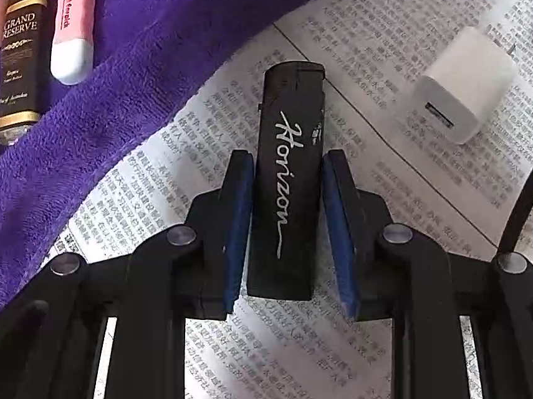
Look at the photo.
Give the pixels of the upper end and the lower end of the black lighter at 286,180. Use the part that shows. 295,60 and 276,299
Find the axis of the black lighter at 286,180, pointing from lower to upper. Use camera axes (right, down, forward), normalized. [0.09, -0.99, 0.11]
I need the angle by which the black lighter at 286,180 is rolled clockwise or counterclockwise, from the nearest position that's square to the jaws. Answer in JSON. {"direction": "CW", "degrees": 6}
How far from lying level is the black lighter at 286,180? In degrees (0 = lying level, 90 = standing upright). 1 degree
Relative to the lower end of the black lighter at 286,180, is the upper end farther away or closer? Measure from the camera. farther away
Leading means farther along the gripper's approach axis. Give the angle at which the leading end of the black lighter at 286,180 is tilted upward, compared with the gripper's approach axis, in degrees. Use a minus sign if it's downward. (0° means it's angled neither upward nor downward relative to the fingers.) 48
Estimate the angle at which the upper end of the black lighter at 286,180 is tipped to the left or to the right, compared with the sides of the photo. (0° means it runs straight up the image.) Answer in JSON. {"direction": "right", "degrees": 5}
